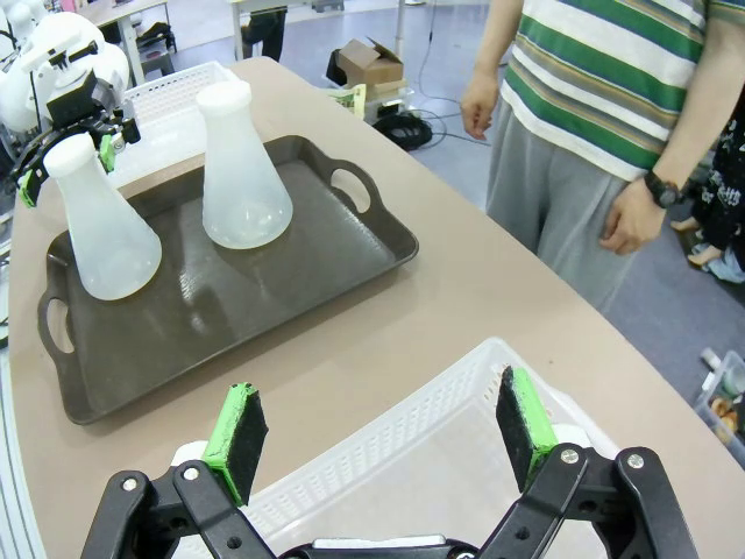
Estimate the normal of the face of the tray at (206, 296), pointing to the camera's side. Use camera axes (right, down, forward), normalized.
x=0.02, y=-0.64, z=-0.76
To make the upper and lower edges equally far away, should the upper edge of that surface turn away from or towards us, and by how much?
turn it towards us by 40 degrees
